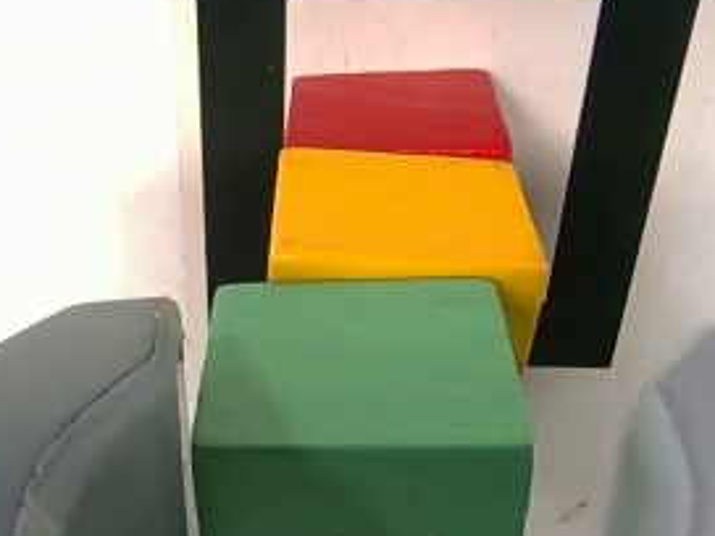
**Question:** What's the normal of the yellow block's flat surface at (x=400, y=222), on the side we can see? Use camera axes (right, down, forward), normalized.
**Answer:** [0.07, -0.85, -0.52]

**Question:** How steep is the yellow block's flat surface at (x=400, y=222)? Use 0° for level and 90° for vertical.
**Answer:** 88 deg

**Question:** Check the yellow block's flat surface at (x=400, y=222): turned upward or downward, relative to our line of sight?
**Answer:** Upward

